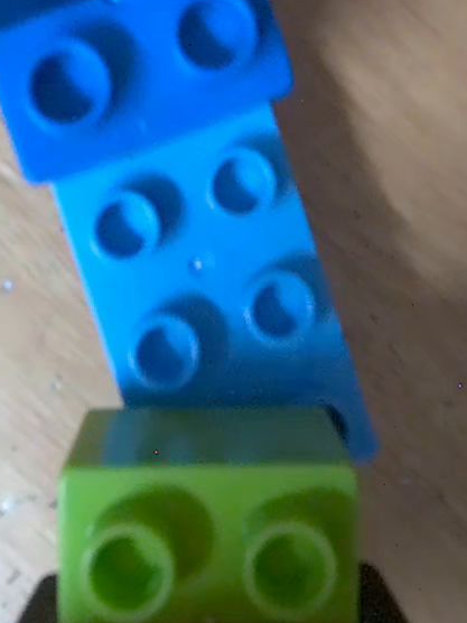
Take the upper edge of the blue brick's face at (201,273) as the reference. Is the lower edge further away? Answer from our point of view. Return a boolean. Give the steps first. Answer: Normal (right, down, forward): (0.14, 0.22, -0.97)
Result: True
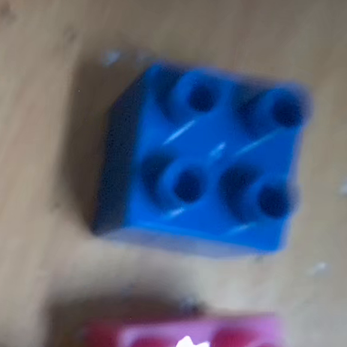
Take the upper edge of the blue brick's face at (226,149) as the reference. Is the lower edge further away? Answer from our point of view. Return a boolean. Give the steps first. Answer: Normal (right, down, forward): (0.46, -0.24, -0.86)
Result: False
